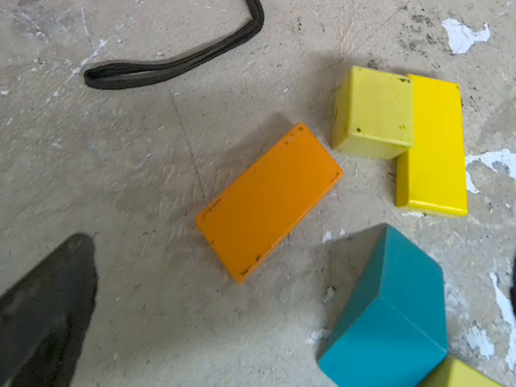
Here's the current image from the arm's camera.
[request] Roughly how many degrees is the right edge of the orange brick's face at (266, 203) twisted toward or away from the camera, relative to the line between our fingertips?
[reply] Away from the camera by 12°
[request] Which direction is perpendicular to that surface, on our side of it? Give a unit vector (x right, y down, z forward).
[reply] [0.11, -0.12, -0.99]
